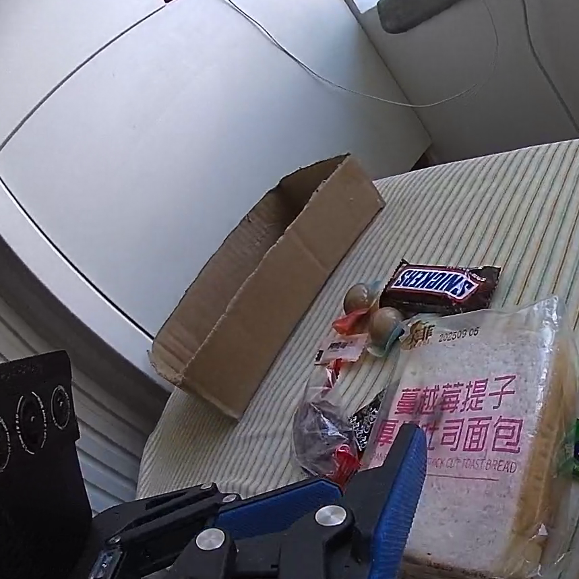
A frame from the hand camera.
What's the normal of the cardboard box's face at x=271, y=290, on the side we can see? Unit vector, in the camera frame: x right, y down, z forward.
(0.53, 0.08, -0.84)

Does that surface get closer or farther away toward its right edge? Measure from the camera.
Farther away.

